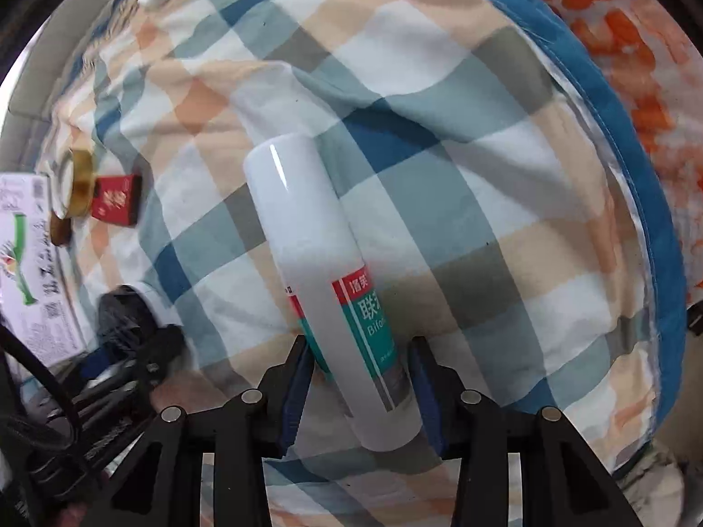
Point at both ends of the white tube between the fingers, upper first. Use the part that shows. (274, 138) and (399, 447)
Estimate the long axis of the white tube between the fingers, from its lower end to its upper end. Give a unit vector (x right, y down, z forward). x=-0.37, y=-0.93, z=-0.02
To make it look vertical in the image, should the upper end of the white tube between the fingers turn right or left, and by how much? Turn it 22° right.
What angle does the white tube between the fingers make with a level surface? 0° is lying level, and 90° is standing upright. 0°.
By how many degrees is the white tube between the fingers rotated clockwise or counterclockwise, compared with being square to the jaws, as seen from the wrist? 22° counterclockwise.
